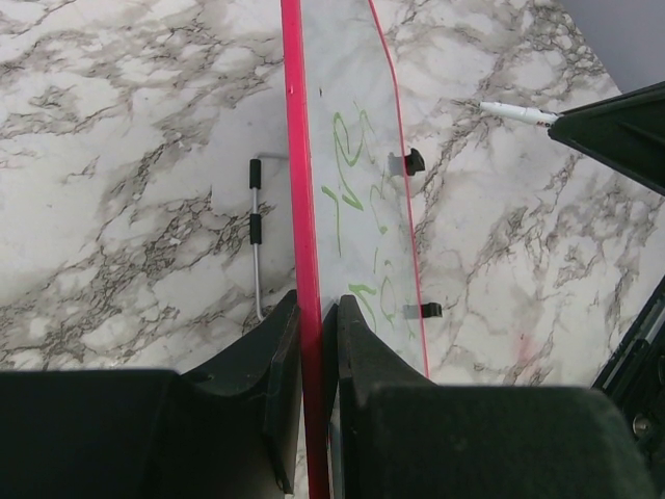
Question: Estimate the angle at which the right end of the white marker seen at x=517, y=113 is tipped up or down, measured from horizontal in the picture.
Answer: 12° down

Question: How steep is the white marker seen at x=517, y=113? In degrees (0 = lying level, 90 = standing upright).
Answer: 34°

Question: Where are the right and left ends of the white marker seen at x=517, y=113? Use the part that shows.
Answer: x=556, y=121 and x=480, y=104

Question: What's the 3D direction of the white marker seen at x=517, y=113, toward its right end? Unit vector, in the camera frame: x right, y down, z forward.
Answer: (0.88, 0.33, -0.34)

